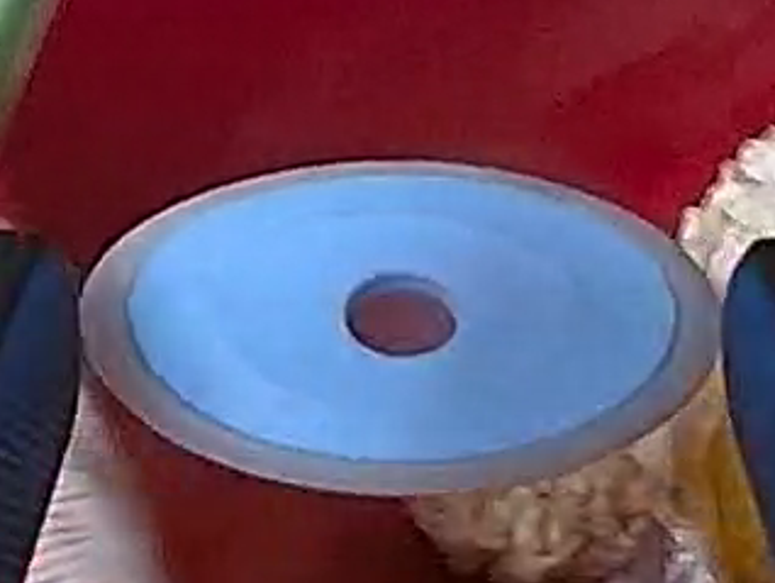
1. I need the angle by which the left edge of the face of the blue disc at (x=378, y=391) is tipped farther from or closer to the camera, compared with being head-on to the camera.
Farther by 2°
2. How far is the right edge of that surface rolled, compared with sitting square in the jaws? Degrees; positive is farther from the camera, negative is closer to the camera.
-1
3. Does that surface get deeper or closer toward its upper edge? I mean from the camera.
Deeper
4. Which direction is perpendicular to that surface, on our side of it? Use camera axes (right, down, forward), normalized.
x=-0.02, y=-0.32, z=-0.95
